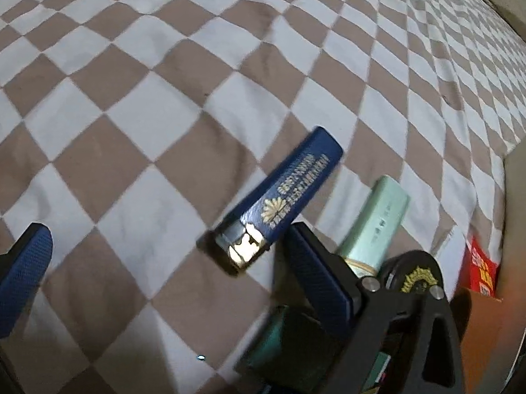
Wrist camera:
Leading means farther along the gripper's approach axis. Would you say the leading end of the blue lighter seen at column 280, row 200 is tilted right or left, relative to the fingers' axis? right
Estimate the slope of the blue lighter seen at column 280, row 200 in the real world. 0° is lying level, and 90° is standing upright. 1 deg
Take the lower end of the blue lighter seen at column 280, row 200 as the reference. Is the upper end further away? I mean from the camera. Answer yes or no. yes
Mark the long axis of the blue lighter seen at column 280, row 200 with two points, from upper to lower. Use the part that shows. column 332, row 136 and column 222, row 259
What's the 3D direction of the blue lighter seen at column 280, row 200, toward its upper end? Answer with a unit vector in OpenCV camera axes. (0.63, -0.65, 0.44)
